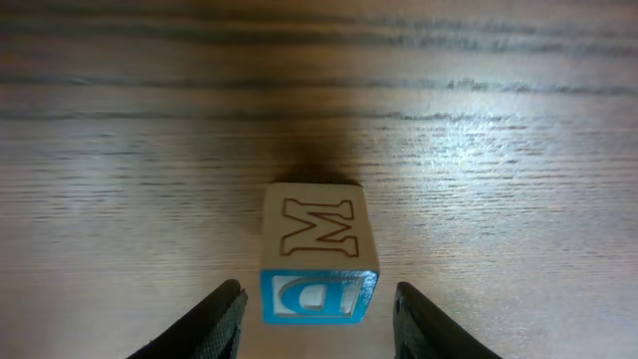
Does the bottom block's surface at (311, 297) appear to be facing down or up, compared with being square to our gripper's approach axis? Down.
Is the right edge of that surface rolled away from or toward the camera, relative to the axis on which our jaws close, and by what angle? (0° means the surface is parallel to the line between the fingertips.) 3 deg away from the camera.
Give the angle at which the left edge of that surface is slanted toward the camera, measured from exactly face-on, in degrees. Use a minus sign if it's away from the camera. 3
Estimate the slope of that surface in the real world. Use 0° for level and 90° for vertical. 1 deg.
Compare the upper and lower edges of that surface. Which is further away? The lower edge.
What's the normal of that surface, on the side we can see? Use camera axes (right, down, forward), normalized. [0.04, 0.65, -0.76]
